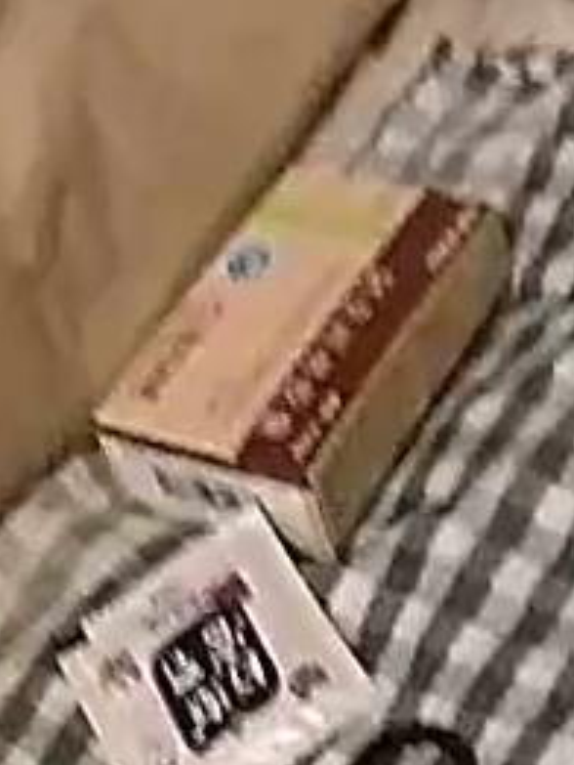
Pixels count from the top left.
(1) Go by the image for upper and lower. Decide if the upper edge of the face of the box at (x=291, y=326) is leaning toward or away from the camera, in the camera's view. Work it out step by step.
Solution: Normal (right, down, forward): [-0.29, -0.72, -0.63]
Result: Away from the camera
